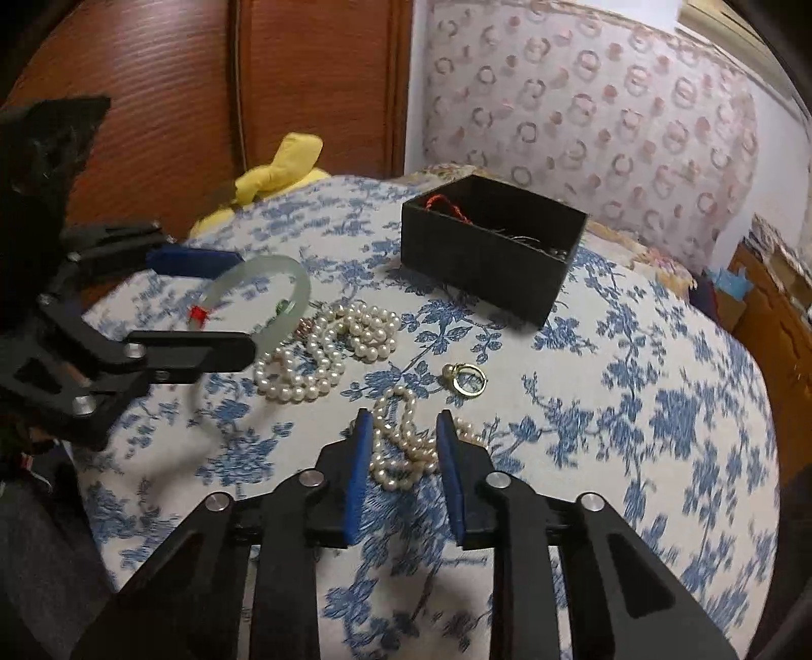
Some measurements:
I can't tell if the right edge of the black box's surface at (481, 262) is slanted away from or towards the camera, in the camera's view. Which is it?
towards
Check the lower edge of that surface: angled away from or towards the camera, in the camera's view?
away
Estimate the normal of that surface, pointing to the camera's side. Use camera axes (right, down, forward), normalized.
x=-0.58, y=0.56, z=-0.58
